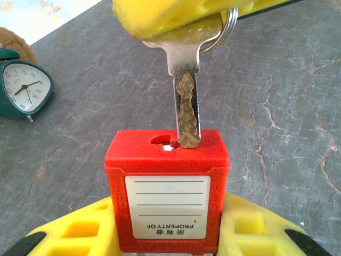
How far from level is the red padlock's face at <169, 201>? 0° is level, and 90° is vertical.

57 degrees

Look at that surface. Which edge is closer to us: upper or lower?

upper

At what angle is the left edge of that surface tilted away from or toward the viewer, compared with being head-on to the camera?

2 degrees away

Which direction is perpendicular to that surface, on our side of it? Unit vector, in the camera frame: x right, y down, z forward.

[-0.02, 0.35, -0.94]

